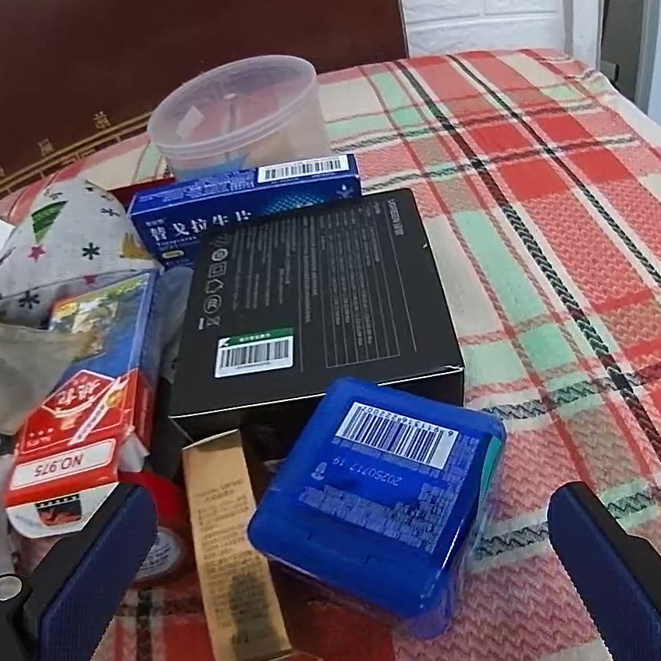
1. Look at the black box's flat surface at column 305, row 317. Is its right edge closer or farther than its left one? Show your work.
Normal (right, down, forward): [-0.21, -0.60, -0.77]
Result: closer
